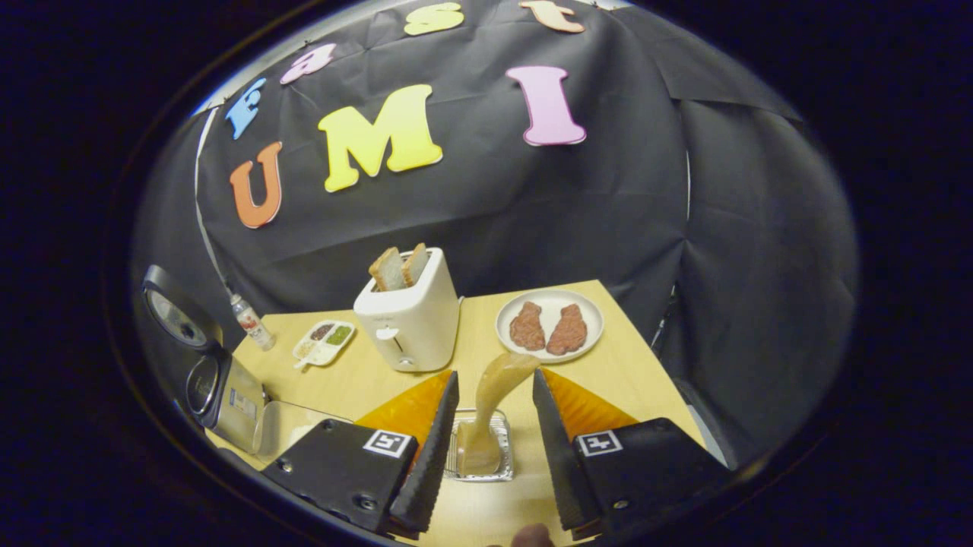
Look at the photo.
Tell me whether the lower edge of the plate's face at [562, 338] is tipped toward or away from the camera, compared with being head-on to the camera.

toward

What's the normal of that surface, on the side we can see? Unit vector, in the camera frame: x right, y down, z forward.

x=-0.20, y=-0.84, z=-0.51

